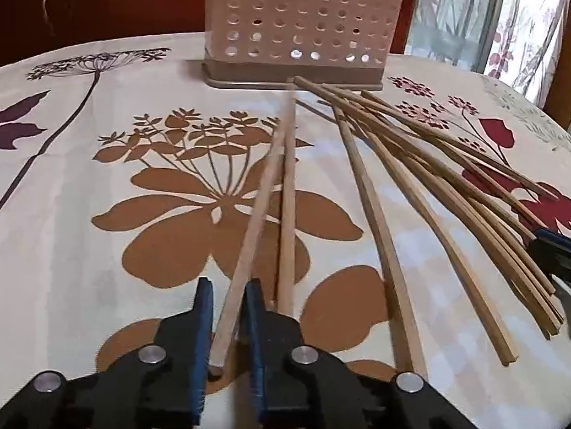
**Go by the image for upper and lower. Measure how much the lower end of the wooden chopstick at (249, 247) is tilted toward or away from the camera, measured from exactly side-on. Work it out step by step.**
Ends: lower (211, 375); upper (284, 118)
Axis, upper to lower (right, down, forward): x=-0.12, y=0.64, z=-0.76
Result: 51° toward

